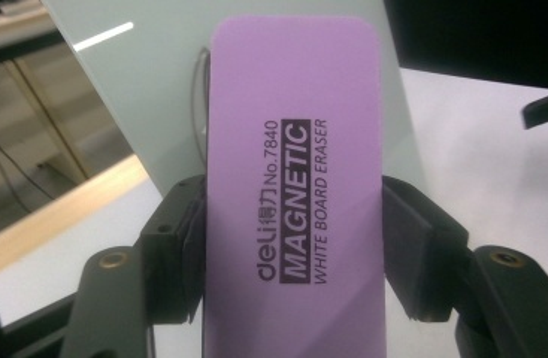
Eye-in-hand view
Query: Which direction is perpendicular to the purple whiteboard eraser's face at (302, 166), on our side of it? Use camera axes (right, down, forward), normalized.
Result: x=0.07, y=-0.02, z=-1.00
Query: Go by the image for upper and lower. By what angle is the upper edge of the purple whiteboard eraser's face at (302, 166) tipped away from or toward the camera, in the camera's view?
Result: 3° away
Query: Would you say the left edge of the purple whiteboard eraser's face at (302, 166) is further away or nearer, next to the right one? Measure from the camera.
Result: nearer
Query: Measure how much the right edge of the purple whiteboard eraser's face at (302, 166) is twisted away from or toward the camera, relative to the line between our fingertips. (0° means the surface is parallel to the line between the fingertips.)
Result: 1° away
